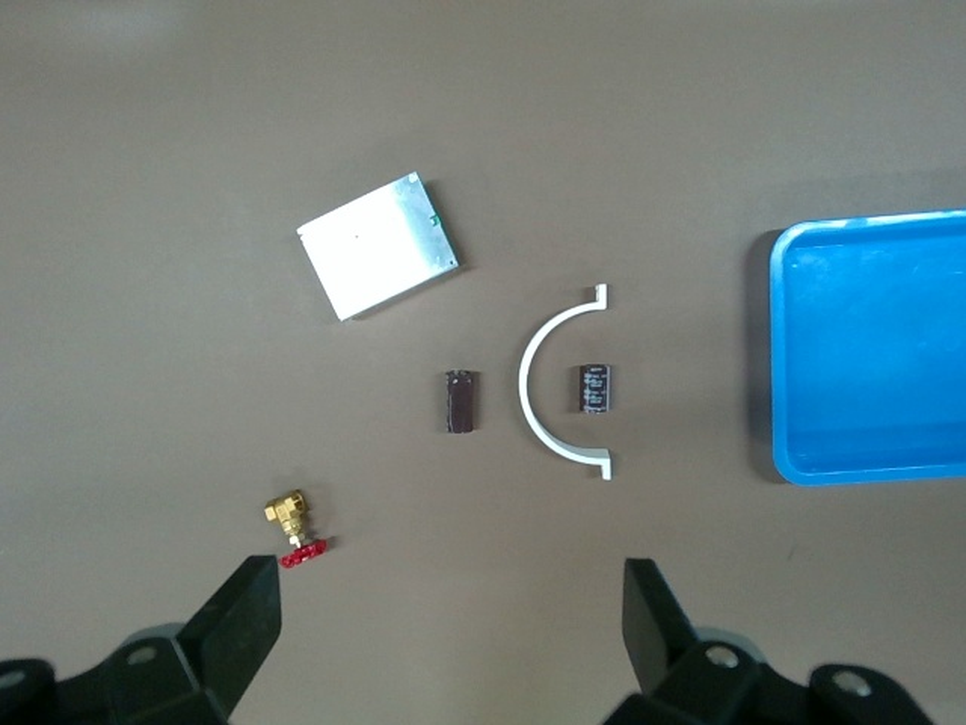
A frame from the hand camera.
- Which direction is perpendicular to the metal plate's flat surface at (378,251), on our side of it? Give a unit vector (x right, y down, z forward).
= x=-0.04, y=0.13, z=-0.99
